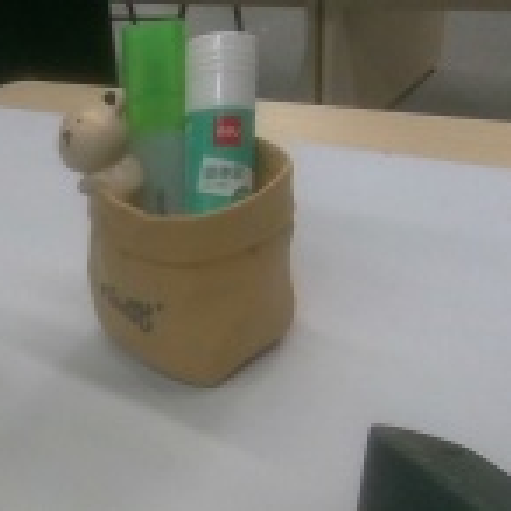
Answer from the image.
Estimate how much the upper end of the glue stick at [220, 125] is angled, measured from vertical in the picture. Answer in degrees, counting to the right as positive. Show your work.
Ends: upper [221, 32]; lower [219, 211]
Result: 1
